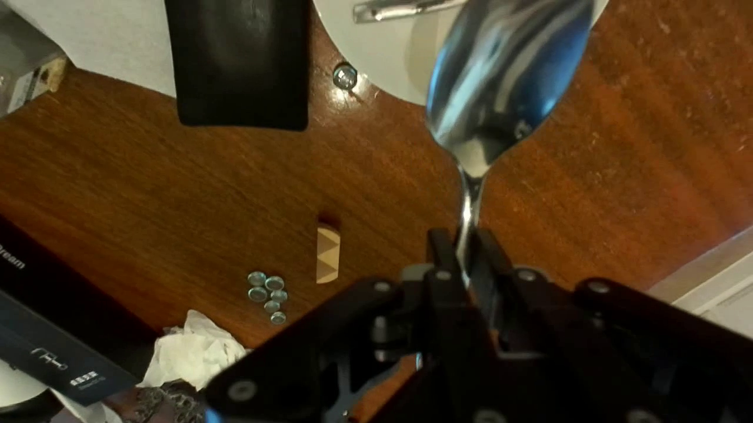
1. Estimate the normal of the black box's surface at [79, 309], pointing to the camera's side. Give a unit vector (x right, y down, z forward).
(0.89, -0.41, -0.20)
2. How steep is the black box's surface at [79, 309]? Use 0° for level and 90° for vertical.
88 deg
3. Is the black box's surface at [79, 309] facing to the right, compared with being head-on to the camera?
yes
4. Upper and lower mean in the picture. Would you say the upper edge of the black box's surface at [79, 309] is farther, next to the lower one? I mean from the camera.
yes
